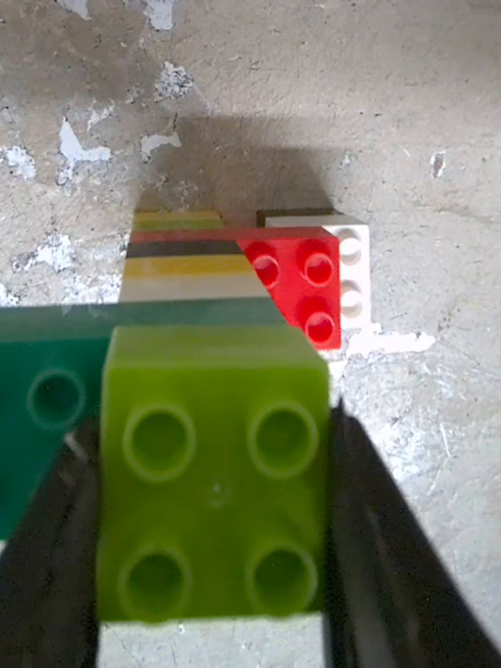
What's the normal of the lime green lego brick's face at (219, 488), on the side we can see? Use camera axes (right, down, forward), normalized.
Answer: [0.09, 0.22, -0.97]
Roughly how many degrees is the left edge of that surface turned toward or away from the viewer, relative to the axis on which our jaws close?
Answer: toward the viewer by 3°
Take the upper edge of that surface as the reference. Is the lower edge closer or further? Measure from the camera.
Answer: further
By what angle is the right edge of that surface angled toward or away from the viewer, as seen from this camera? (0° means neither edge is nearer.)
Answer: away from the viewer by 2°
